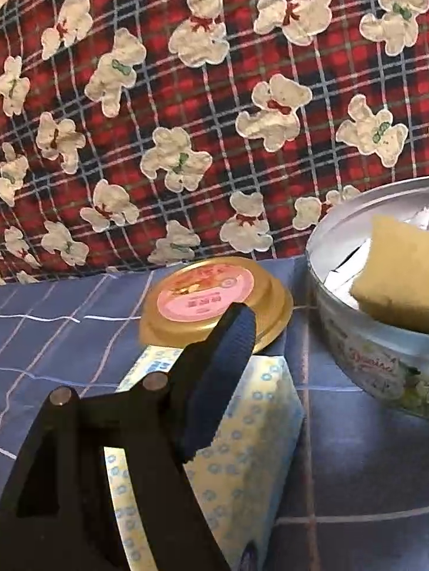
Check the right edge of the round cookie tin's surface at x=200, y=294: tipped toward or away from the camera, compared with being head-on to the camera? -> toward
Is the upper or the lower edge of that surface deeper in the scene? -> upper
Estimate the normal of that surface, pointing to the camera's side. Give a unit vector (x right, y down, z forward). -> [-0.27, -0.82, -0.50]
